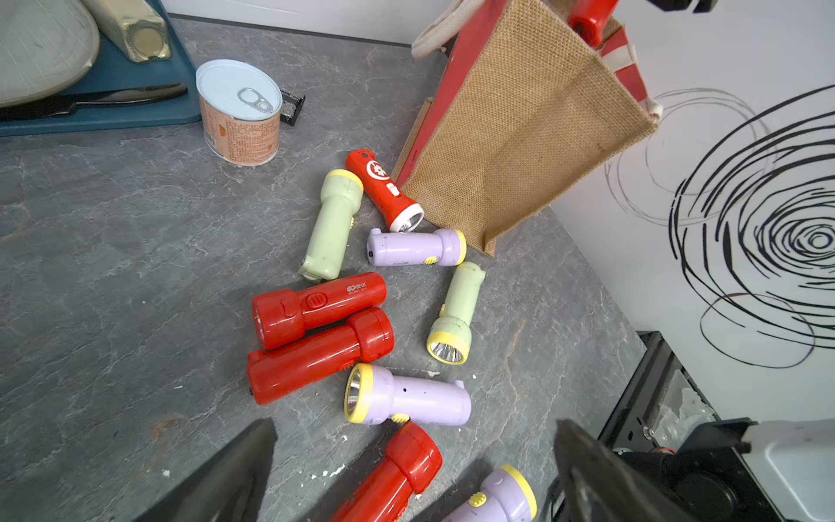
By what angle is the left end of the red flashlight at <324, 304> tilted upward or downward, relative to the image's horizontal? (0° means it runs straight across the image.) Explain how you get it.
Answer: Ends: left <255, 328>; right <384, 282>
Result: 20 deg down.
